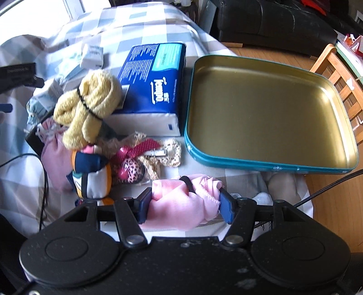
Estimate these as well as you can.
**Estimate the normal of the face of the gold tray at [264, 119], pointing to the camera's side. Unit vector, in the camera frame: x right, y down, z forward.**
(-0.07, -0.41, -0.91)

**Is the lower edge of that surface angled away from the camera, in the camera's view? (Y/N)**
N

